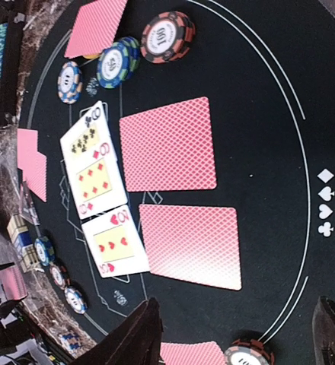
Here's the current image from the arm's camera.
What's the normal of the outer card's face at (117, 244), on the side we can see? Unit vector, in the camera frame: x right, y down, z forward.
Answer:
(-0.61, 0.14, -0.78)
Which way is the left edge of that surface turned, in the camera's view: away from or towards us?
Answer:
Away
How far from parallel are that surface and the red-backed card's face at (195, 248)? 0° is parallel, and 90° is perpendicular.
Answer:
0°
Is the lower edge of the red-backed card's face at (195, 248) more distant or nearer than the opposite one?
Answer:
More distant
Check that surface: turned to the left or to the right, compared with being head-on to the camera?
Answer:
Left
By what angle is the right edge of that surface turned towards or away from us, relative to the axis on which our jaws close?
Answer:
23° towards
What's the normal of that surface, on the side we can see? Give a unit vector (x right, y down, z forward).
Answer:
(-0.62, 0.14, -0.78)
